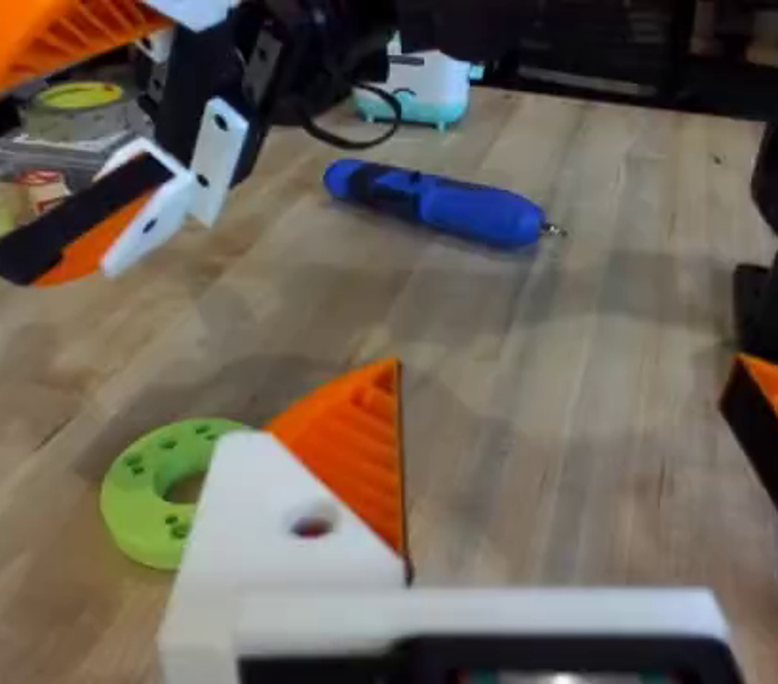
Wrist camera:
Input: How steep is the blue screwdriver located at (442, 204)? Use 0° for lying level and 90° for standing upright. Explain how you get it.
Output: Ends: right (559, 233); left (324, 174)
Axis, left to right (right, down, forward): (0.85, 0.30, -0.43)
Up: (0.01, -0.80, -0.60)
Result: 1°
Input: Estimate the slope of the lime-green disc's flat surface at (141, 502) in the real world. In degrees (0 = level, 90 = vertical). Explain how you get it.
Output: Normal (right, down, forward): (-0.02, -0.79, -0.61)
Up: (0.01, -0.80, -0.60)
Result: 2°
